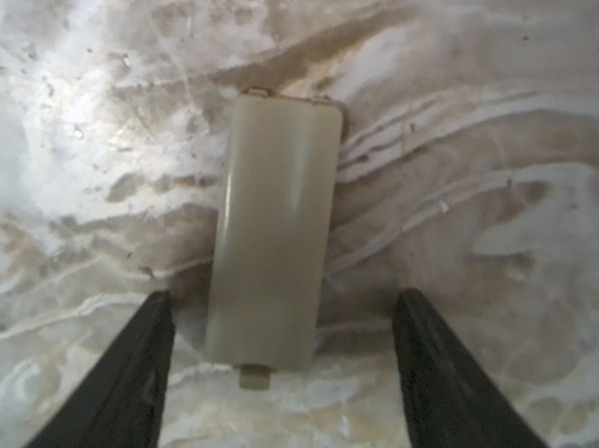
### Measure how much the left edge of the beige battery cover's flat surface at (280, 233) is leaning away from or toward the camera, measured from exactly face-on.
Away from the camera by 3 deg.

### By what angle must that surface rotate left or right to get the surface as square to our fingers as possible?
Turn it right by 3 deg.

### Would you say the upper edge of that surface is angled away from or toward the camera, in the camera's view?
Toward the camera.

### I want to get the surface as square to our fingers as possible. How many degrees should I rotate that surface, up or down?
Turn it down by 19 deg.

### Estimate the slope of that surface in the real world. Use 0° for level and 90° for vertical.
4 deg.

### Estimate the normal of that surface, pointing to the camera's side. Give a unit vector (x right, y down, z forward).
[0.00, 0.44, -0.90]

